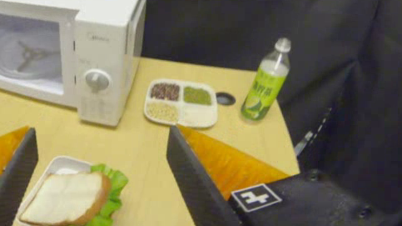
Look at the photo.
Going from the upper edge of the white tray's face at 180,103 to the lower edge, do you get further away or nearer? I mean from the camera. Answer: Nearer
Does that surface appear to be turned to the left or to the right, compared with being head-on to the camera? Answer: Right
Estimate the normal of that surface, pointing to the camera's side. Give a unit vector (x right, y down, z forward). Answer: (0.24, -0.73, -0.64)
